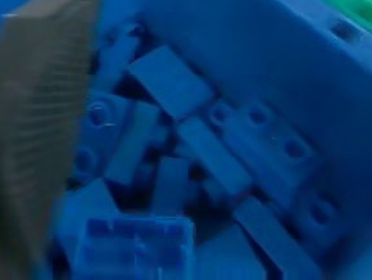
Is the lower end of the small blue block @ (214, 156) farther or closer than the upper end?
Closer
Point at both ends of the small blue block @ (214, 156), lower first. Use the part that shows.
(245, 193) and (184, 121)
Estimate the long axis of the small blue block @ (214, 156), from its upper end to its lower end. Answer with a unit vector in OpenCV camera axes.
x=0.60, y=0.70, z=-0.40
